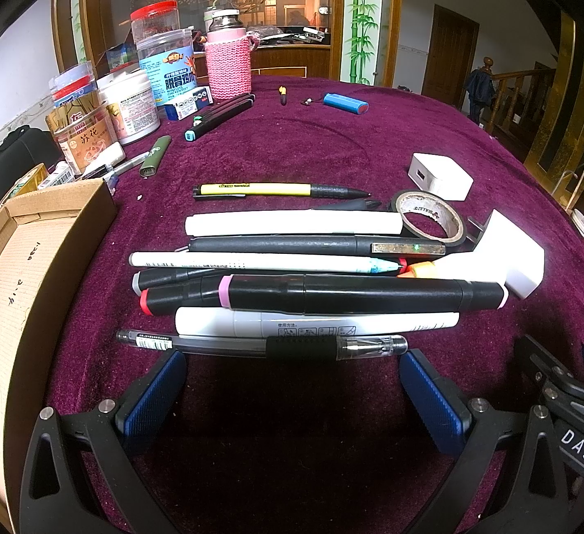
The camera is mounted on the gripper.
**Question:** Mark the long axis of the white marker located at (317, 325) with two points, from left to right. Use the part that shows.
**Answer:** (175, 321) and (459, 319)

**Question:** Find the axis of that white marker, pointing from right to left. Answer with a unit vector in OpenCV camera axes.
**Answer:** (-1.00, 0.00, 0.02)

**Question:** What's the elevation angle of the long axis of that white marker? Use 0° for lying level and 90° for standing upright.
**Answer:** 1 deg.

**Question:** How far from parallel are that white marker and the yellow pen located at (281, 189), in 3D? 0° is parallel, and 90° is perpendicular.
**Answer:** 2 deg.

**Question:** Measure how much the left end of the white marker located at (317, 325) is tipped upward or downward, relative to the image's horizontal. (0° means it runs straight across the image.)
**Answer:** 0 deg.

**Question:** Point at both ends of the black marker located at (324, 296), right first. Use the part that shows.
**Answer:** (506, 296) and (141, 288)

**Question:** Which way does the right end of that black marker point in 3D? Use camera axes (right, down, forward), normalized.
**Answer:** (1.00, 0.02, -0.09)

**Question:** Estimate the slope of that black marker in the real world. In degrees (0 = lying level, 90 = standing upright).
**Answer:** 3 deg.

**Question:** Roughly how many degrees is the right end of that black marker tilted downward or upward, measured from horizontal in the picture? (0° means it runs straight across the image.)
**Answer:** Down by 1 deg.

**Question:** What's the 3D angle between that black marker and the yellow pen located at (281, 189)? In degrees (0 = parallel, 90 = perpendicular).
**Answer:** 4 deg.

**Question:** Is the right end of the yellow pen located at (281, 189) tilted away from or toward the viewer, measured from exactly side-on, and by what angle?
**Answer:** Toward by 4 deg.

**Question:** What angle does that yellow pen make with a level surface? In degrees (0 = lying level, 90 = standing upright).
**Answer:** 1 deg.

